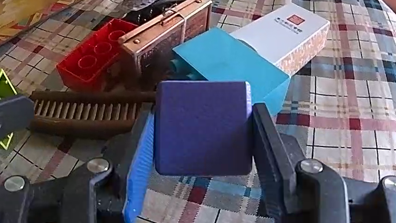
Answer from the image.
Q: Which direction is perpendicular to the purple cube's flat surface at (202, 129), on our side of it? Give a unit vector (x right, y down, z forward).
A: [-0.01, -0.14, -0.99]
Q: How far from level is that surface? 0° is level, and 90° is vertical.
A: 31°
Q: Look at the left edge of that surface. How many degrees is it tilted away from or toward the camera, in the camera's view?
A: 0°
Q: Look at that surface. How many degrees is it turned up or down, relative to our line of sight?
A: 4° up
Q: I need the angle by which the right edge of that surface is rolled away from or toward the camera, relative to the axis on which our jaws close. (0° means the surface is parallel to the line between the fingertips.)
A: 0°
